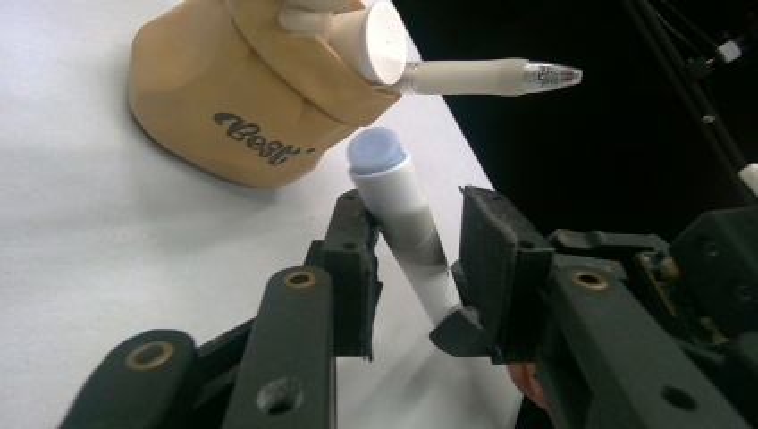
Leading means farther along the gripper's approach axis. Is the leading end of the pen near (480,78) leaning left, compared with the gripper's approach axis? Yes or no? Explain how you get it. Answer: Ends: left (388,78); right (581,77)
Axis, right to left (right, down, forward): [-0.84, -0.17, 0.52]
Fingers: [0.00, -0.30, 0.95]
Result: Yes
